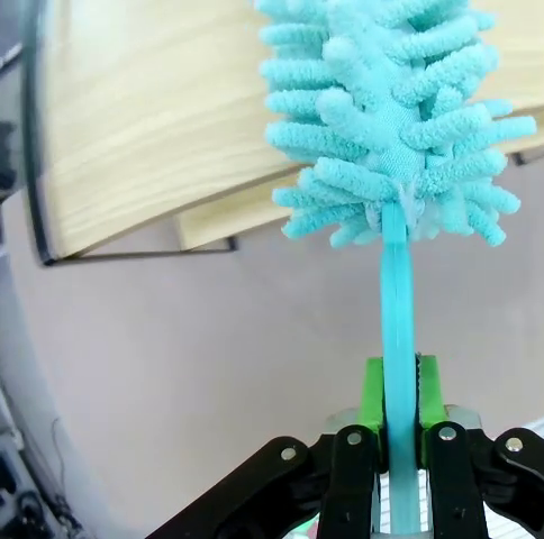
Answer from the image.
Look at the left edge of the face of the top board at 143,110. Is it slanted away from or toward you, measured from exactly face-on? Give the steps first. Normal (right, down, forward): x=-0.22, y=0.09, z=-0.97
Result: away
